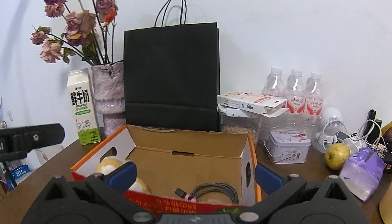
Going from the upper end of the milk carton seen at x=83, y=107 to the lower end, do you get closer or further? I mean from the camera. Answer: Further
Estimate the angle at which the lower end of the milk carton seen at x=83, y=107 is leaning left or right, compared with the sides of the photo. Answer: Right by 12°
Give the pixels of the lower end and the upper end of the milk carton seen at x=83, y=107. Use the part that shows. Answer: x=92, y=143 and x=76, y=69
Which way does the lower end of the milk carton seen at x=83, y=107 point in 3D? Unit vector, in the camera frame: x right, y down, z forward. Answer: [0.06, 0.95, 0.30]
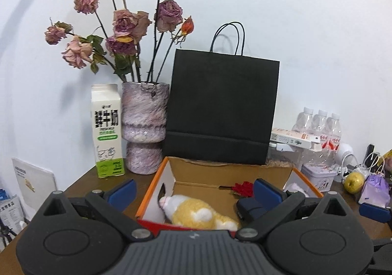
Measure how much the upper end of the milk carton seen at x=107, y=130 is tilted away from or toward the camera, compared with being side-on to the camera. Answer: Toward the camera by 13°
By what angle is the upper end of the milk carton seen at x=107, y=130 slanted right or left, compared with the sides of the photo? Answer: Left by 2°
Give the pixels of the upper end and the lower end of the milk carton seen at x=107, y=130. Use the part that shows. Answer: x=107, y=83 and x=110, y=176
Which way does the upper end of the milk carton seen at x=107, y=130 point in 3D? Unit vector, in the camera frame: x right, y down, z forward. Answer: [0.06, -0.97, -0.24]
